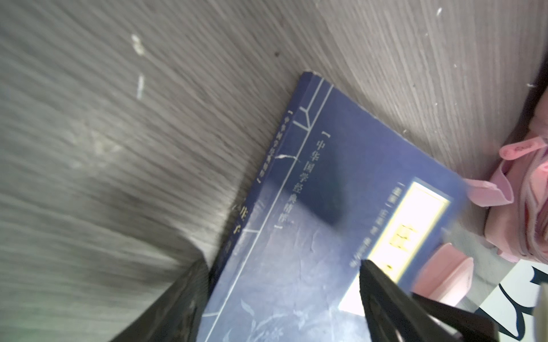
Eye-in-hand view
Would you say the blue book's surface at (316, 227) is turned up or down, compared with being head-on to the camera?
Down.
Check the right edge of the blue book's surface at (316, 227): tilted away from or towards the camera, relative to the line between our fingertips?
Away.
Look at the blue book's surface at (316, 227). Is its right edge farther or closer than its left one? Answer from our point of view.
Farther.
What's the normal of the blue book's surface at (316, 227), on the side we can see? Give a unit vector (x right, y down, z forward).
x=0.25, y=0.35, z=-0.90
